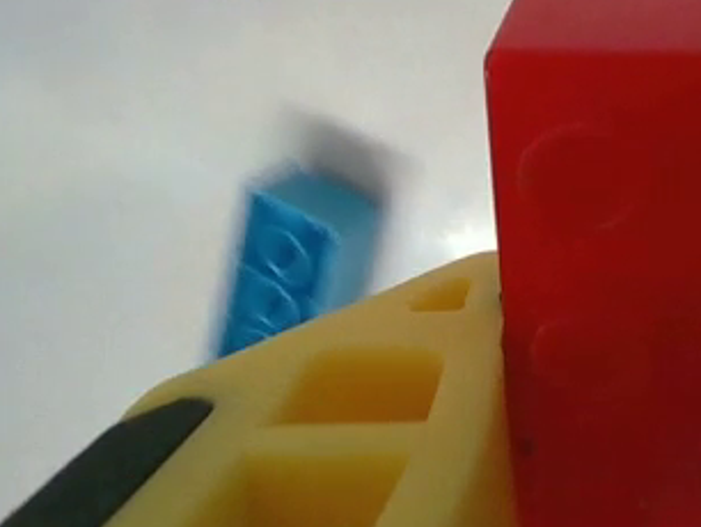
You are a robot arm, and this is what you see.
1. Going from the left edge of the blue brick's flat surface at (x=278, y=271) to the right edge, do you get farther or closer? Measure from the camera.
closer
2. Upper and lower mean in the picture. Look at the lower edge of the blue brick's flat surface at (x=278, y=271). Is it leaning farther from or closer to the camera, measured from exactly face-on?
farther from the camera
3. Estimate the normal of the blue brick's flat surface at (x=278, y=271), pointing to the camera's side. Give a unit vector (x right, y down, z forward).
[-0.57, 0.37, -0.73]
